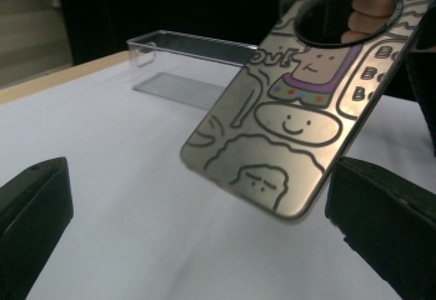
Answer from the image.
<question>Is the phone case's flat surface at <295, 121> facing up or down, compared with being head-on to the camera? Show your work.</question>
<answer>Normal (right, down, forward): x=-0.29, y=-0.50, z=-0.82
Result: Up.</answer>
